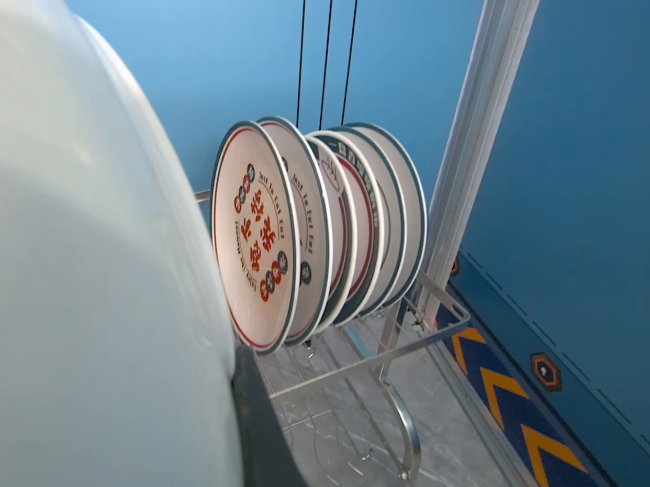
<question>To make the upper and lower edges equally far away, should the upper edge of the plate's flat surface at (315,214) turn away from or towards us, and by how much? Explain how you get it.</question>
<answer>Normal (right, down, forward): (-0.79, 0.11, -0.61)
Result: turn it 7° away from us</answer>
